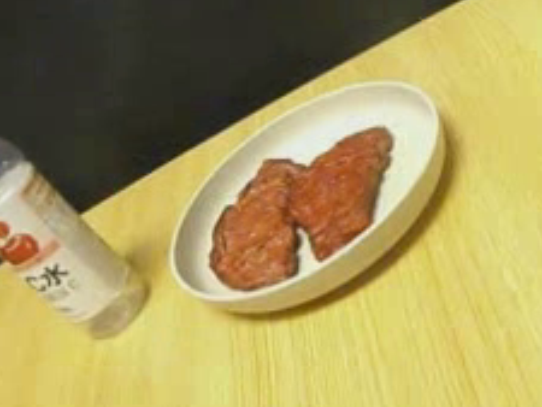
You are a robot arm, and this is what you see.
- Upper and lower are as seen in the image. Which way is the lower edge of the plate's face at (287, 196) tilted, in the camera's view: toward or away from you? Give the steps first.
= Normal (right, down, forward): x=-0.57, y=-0.65, z=-0.50
Result: toward me
